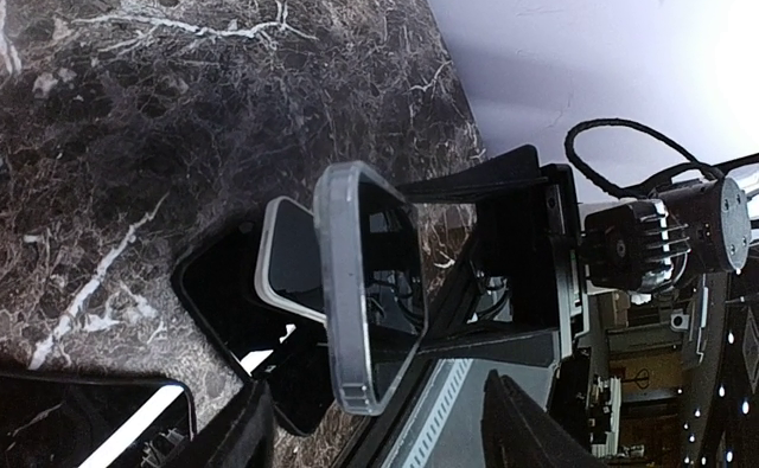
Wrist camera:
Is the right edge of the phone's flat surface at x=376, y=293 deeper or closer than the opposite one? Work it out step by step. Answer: Normal (right, down, forward): (0.98, -0.08, -0.20)
Result: Deeper.
